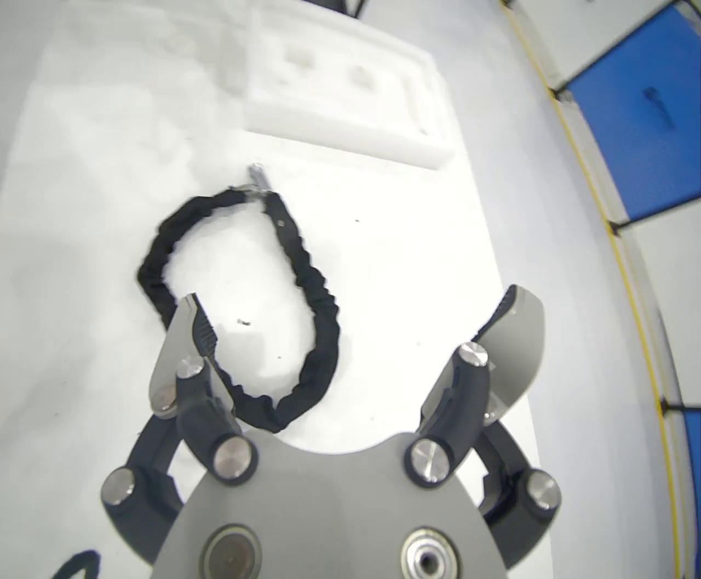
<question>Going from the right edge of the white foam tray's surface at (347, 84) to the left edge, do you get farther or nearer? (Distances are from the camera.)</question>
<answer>Nearer.</answer>
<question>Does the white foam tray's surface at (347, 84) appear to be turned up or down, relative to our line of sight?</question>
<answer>Up.</answer>
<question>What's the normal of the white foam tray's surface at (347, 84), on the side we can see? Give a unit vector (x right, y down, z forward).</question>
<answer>(0.42, -0.21, -0.88)</answer>
